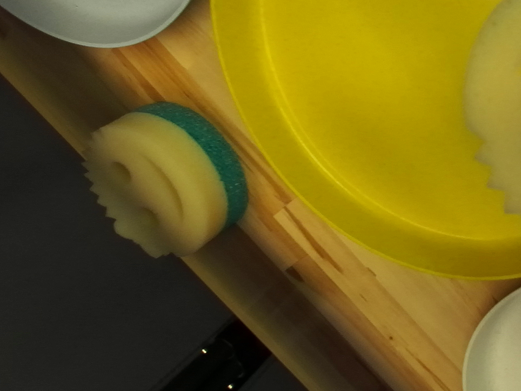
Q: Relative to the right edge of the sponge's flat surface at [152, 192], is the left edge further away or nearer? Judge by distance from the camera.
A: further away
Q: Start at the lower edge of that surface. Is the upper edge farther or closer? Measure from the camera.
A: closer
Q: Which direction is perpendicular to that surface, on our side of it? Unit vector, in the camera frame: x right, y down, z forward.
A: x=-0.62, y=0.48, z=-0.62
